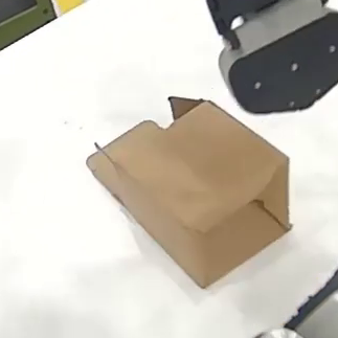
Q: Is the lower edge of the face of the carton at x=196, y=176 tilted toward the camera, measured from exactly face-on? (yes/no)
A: yes
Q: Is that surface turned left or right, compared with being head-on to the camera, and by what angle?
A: left by 12 deg
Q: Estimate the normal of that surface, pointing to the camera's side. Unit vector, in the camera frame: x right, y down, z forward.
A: x=-0.22, y=-0.57, z=-0.79
